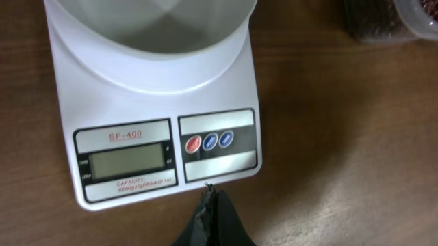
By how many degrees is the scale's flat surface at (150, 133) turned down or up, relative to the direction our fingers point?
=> Up by 22 degrees
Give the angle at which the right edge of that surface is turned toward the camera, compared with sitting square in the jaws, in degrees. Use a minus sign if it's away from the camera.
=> -19
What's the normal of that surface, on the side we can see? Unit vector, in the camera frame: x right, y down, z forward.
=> [0.33, 0.07, -0.94]
